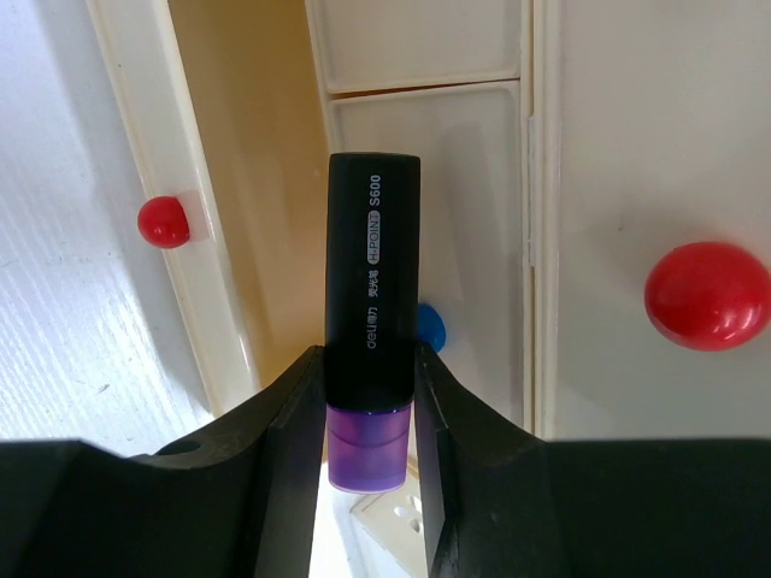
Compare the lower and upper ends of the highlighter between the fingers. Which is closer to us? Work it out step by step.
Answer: Ends: lower (371,493); upper (371,153)
Axis, upper to lower (right, down, forward): [0.00, 0.98, 0.19]
Result: upper
